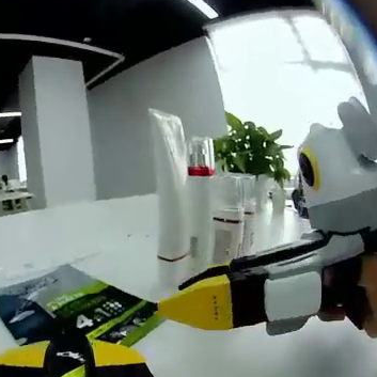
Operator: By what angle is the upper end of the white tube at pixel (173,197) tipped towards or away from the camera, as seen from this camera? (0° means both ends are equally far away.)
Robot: 5° towards
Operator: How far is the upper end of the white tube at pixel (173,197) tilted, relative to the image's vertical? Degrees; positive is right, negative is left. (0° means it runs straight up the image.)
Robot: -2
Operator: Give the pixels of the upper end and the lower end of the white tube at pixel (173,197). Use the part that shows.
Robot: (164,108) and (170,288)
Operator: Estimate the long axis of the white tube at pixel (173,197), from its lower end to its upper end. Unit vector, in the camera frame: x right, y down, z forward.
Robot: x=-0.02, y=-1.00, z=-0.04
